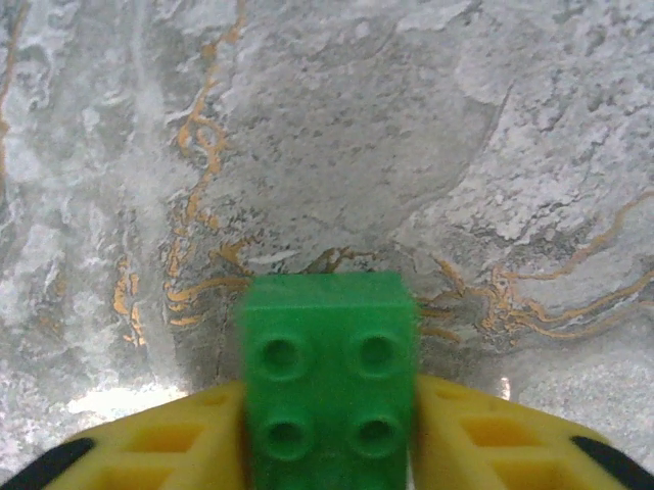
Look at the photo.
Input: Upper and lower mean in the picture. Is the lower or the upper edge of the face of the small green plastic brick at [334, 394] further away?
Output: lower
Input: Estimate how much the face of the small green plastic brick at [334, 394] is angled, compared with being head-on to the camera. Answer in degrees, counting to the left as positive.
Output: -1
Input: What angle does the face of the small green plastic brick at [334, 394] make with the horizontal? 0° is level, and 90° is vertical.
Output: 1 deg
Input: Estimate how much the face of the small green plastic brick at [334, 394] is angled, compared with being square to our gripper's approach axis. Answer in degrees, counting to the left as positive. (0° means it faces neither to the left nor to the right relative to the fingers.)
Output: 0
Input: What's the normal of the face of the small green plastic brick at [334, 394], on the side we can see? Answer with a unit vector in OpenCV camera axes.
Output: (0.00, 0.24, -0.97)
